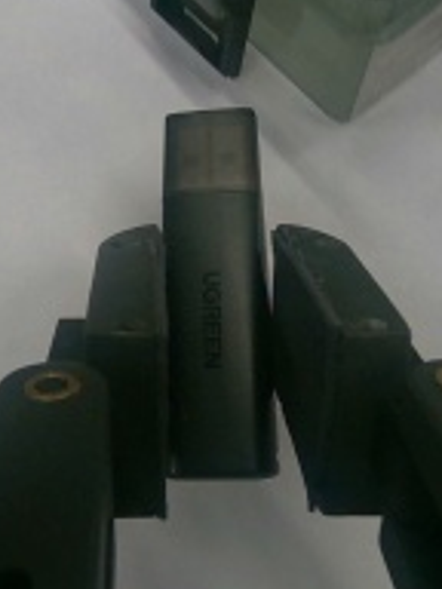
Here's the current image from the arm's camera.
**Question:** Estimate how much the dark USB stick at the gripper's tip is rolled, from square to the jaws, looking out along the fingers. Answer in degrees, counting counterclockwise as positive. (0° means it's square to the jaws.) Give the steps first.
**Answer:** Ends: upper <208, 112>; lower <227, 477>
Axis, lower to upper (right, down, forward): (-0.05, -0.93, 0.37)
Fingers: (-0.08, -0.30, 0.95)
Result: 2

